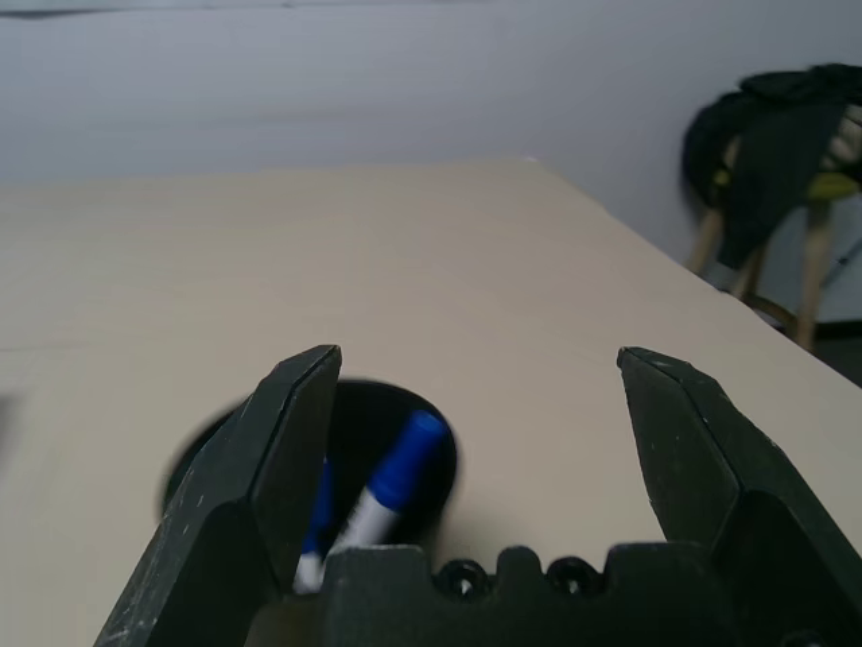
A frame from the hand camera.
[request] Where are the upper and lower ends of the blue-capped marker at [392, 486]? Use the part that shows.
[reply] [435, 416] and [346, 562]
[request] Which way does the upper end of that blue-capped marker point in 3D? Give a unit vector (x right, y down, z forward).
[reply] x=0.52, y=-0.86, z=-0.02
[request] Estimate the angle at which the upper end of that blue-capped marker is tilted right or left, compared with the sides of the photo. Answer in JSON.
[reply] {"direction": "right", "degrees": 31}
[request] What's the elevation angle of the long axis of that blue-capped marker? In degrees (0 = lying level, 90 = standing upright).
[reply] 49 deg
